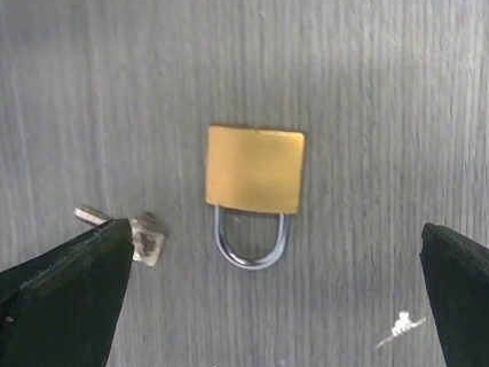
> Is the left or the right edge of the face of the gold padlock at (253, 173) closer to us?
right
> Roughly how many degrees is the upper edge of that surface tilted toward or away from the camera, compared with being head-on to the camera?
toward by 11°
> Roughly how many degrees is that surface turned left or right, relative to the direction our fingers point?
left by 12°
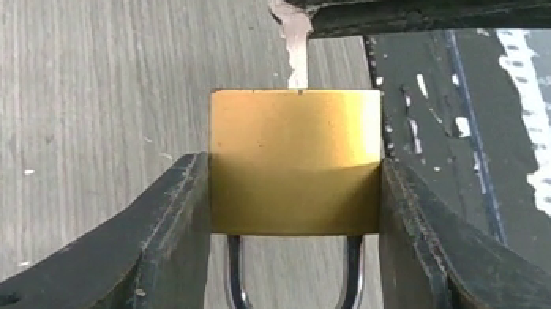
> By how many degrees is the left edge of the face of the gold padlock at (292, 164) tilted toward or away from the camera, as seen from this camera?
0°
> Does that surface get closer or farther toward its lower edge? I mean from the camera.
farther
